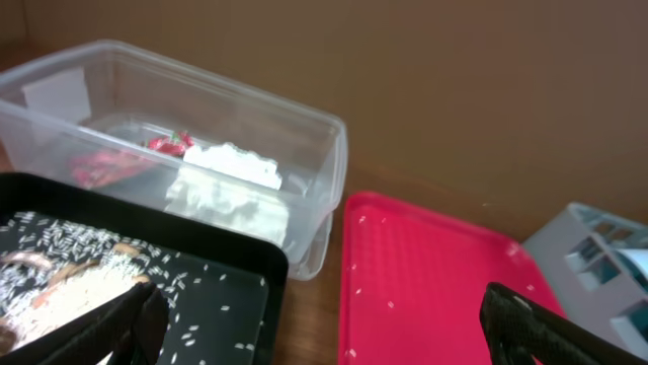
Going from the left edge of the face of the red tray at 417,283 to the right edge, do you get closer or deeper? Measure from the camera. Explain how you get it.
Normal (right, down, forward): (0.31, -0.76, -0.57)
Result: Deeper.
